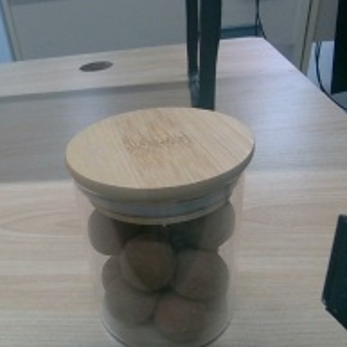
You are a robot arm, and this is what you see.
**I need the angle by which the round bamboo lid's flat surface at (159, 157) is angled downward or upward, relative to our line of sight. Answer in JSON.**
{"direction": "up", "degrees": 61}

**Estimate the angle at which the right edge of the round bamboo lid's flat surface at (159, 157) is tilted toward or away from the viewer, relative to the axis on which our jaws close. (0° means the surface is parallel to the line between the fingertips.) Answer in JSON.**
{"direction": "toward", "degrees": 7}

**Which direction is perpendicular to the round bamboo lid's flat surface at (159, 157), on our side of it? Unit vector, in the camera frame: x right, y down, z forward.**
x=-0.02, y=-0.86, z=-0.52

